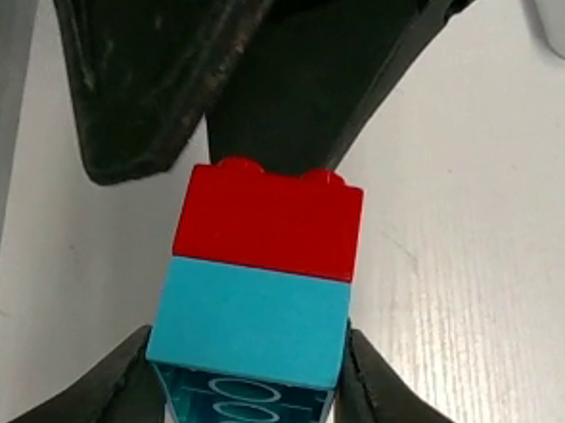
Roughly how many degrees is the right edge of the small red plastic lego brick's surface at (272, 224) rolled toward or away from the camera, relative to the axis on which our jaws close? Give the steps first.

Normal (right, down, forward): (0.06, -0.44, -0.90)
Line between the fingertips: (1.00, 0.01, 0.00)
Result: Away from the camera by 3 deg.

